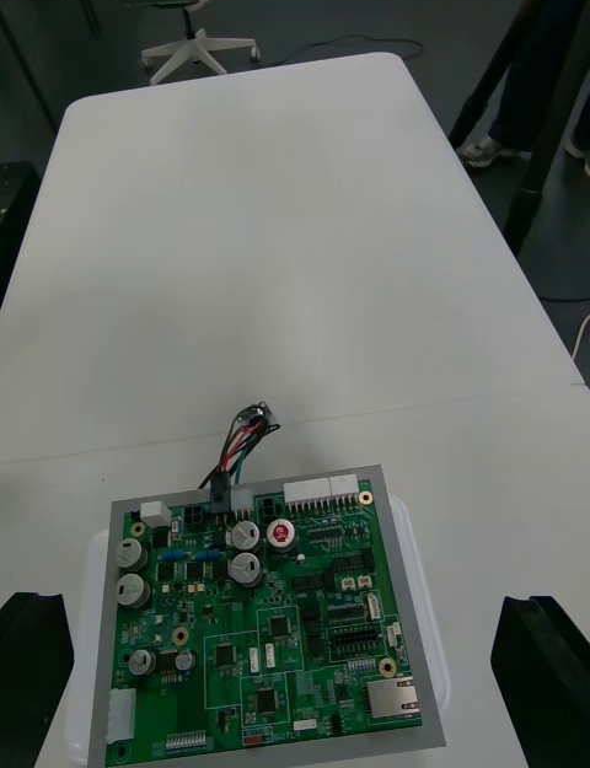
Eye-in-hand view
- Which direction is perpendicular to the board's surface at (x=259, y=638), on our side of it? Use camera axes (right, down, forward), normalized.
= (-0.09, -0.53, -0.84)
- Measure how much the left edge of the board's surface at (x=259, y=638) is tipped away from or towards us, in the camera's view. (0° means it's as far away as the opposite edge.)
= Away by 9 degrees.
